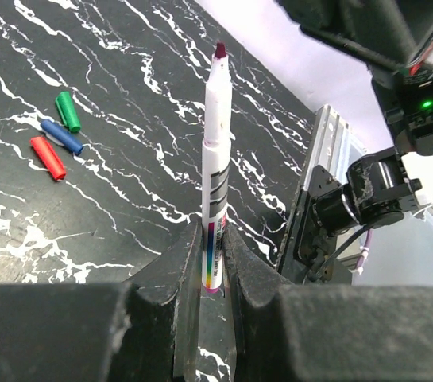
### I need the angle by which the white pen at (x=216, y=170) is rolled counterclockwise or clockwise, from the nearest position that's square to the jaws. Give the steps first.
Ends: upper (x=220, y=43); lower (x=211, y=292)
Axis, lower to upper (right, down, forward): x=0.03, y=-0.77, z=-0.64
Fingers: x=0.01, y=-0.76, z=0.65
Result: 2 degrees clockwise.

